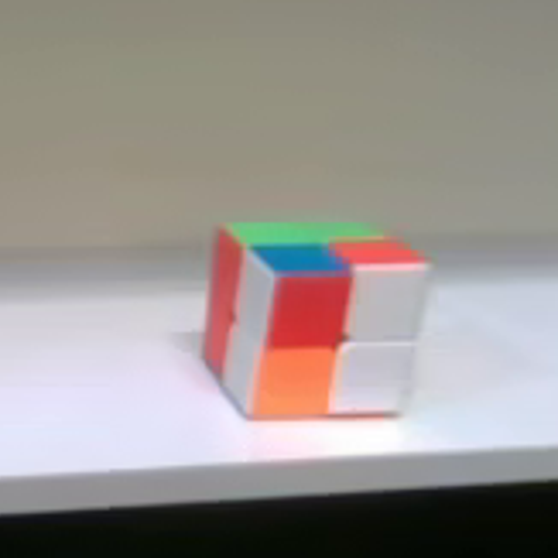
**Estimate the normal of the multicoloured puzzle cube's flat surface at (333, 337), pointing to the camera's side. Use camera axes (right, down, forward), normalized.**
[0.41, 0.31, -0.86]

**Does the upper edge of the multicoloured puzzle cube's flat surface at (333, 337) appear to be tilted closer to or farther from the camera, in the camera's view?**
closer

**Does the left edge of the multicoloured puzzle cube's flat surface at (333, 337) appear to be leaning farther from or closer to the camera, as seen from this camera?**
closer

